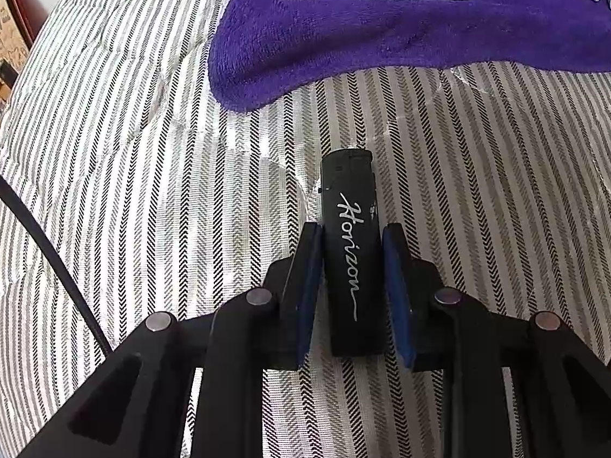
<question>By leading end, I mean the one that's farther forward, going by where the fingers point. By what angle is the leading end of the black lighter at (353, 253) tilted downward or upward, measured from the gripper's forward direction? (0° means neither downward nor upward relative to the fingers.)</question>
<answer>up by 50 degrees</answer>
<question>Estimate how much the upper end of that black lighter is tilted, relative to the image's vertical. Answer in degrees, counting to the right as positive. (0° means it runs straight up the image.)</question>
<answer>-4</answer>
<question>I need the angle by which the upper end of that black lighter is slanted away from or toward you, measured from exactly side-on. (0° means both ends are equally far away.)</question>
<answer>away by 7 degrees</answer>
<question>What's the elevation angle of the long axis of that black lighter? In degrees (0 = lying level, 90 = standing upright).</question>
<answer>2 degrees</answer>
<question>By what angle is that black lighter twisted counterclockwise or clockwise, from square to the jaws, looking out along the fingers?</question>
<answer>CCW by 5 degrees</answer>
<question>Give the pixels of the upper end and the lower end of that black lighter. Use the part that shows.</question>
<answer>(345, 149) and (360, 356)</answer>
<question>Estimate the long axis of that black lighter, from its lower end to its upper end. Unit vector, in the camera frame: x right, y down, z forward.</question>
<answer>[-0.03, -0.98, 0.20]</answer>
